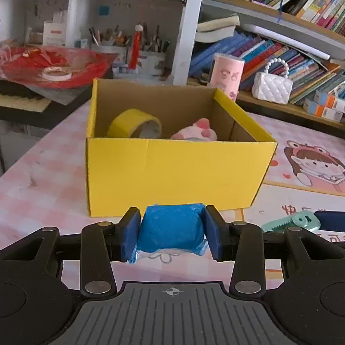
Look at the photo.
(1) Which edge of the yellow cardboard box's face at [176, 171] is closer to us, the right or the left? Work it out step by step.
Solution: Normal (right, down, forward): [0.23, 0.61, -0.75]
Result: Left
